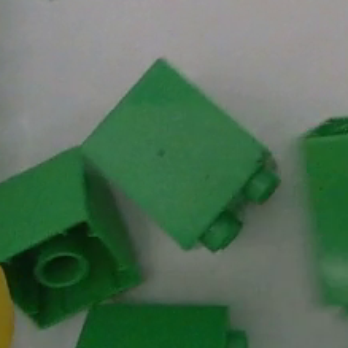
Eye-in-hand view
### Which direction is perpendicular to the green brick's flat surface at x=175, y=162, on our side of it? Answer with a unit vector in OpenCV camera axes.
(-0.20, -0.08, -0.98)

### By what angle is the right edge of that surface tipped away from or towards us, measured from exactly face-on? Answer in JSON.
{"direction": "towards", "degrees": 11}

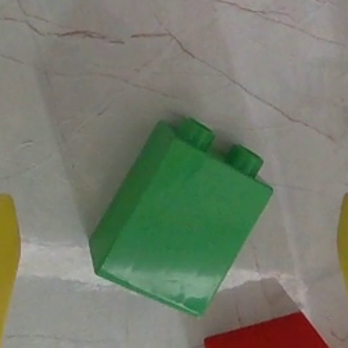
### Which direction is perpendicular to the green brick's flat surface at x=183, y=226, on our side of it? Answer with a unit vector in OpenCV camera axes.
(0.24, 0.35, -0.91)

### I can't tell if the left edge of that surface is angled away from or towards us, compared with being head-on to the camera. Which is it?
towards

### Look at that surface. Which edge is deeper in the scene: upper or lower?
lower

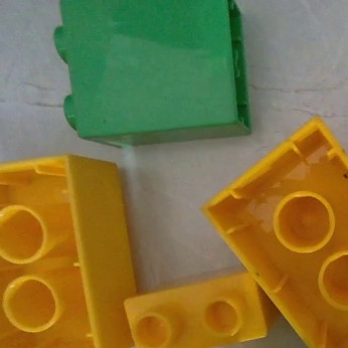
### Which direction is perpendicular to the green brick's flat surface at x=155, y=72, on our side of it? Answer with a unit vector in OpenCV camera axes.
(-0.39, -0.06, -0.92)

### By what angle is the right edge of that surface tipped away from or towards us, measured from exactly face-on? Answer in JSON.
{"direction": "towards", "degrees": 25}

